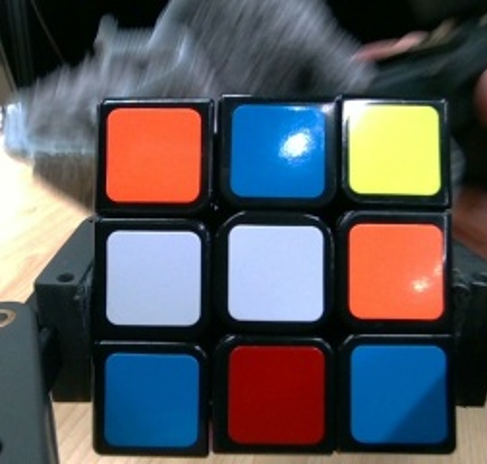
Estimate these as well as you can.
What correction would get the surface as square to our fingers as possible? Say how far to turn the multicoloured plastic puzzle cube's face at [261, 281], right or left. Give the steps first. Normal (right, down, forward): [0.01, -0.01, -1.00]
Fingers: [-0.08, -0.30, 0.95]
Result: Turn it 4° right.
